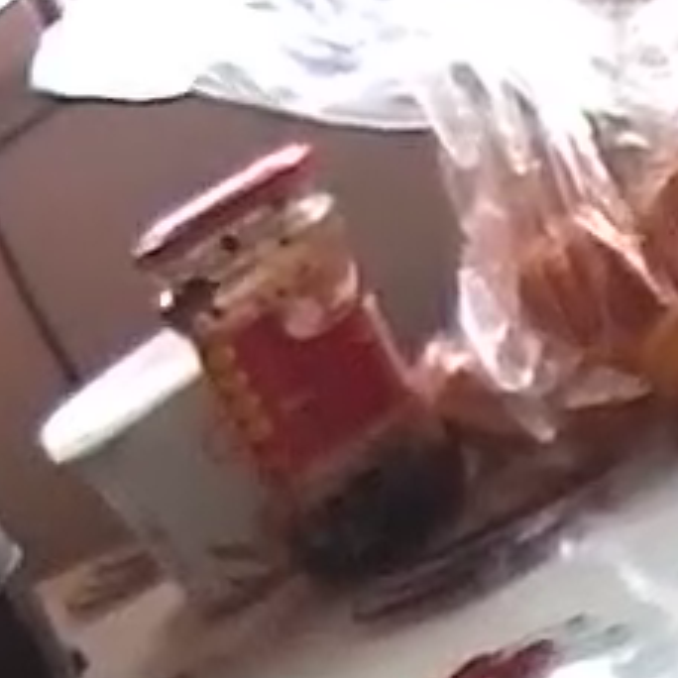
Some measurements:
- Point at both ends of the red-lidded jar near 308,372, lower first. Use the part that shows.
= 403,562 and 220,180
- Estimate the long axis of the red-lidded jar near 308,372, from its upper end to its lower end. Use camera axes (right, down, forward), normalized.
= [0.46, 0.87, 0.16]
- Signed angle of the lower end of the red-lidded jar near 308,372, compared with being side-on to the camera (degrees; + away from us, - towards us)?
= 10
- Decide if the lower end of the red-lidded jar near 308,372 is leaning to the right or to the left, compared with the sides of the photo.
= to the right
